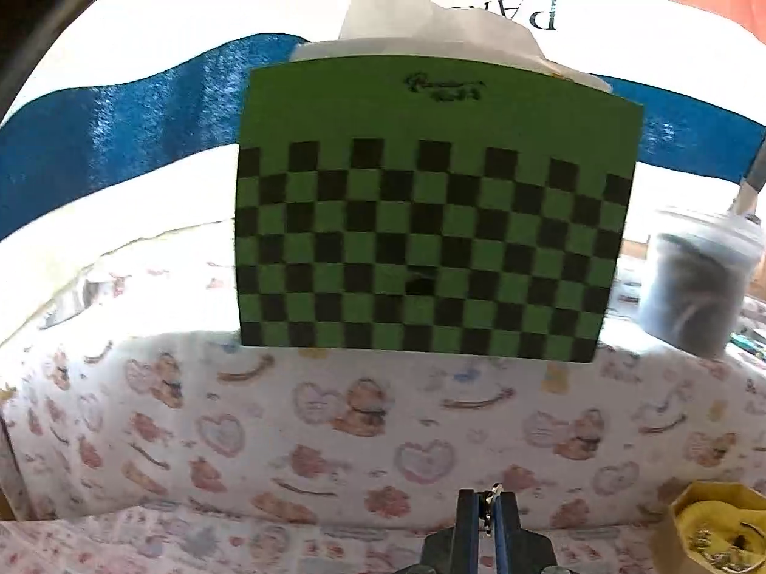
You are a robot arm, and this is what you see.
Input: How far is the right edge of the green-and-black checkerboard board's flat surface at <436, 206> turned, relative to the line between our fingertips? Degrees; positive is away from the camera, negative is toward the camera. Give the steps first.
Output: Normal (right, down, forward): [-0.10, 0.23, -0.97]
Line between the fingertips: [0.97, -0.03, -0.24]
Result: 7
